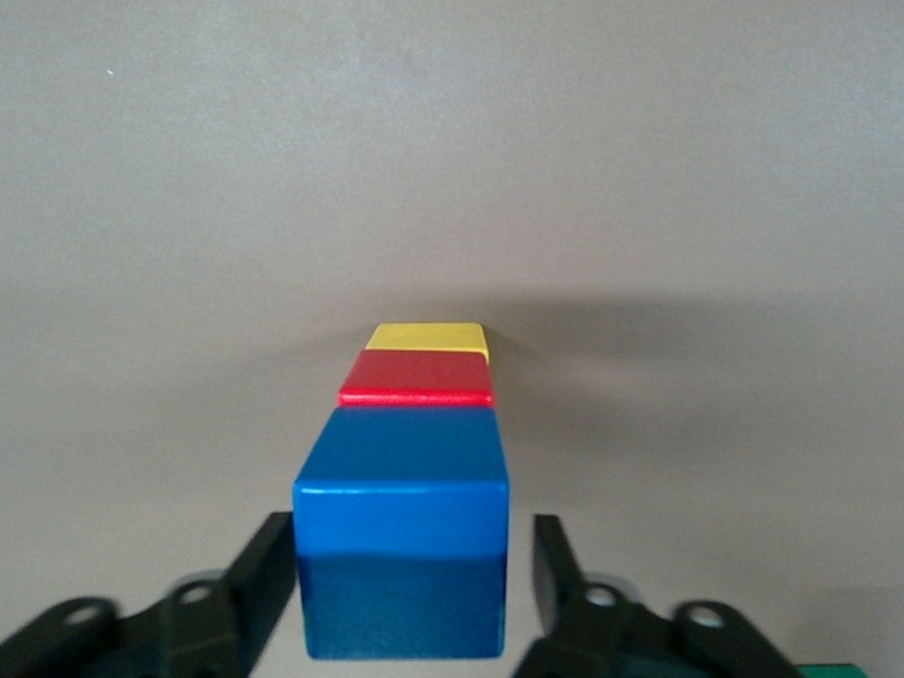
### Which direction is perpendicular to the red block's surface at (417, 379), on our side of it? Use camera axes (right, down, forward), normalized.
x=0.01, y=-0.97, z=-0.25

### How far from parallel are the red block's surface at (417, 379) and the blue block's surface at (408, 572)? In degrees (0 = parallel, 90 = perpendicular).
88 deg.

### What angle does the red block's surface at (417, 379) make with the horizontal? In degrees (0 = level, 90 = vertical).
90 deg.

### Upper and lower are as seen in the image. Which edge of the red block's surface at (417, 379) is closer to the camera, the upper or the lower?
Lower.

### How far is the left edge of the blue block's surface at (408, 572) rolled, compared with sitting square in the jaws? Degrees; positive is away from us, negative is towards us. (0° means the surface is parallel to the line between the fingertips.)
0

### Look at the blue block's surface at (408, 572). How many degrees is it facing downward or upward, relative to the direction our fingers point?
Down by 6 deg.

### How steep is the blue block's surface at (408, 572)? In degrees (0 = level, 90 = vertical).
2 deg.

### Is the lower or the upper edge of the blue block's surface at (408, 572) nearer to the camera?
Upper.

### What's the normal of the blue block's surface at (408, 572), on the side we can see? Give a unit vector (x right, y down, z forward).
x=0.00, y=0.21, z=-0.98

